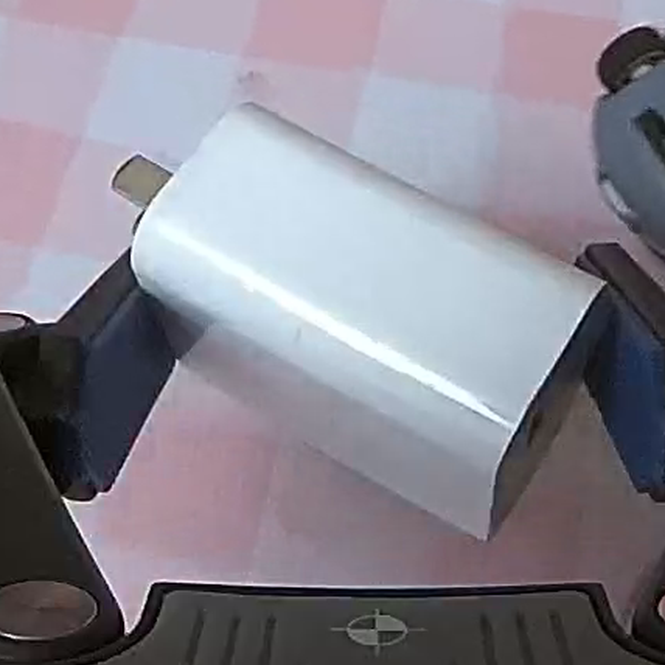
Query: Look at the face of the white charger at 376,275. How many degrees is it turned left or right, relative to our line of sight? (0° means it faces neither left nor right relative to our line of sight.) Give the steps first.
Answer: Normal (right, down, forward): (-0.09, -0.41, -0.91)
Result: left by 4°
